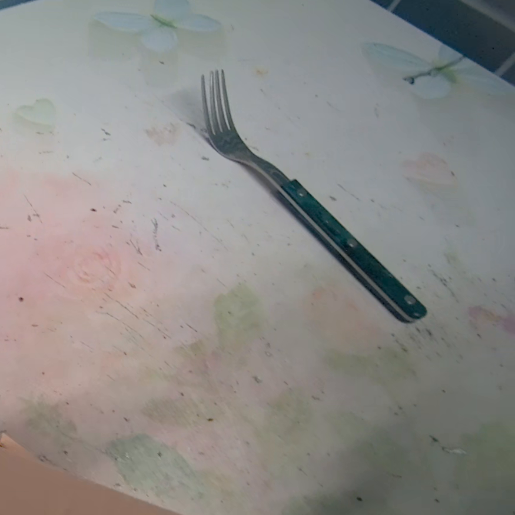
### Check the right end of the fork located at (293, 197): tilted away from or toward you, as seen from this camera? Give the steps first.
Ends: right (420, 318); left (185, 94)
Axis, left to right (right, down, forward): (0.60, 0.74, -0.31)
Result: toward

